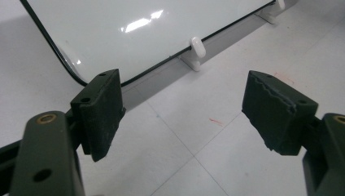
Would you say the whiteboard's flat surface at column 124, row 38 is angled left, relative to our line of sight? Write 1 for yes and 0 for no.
0
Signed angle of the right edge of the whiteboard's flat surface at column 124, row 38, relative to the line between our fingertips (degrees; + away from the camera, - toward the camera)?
29
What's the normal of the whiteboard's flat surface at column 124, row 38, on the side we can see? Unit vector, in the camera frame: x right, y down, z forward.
(0.48, 0.02, -0.88)
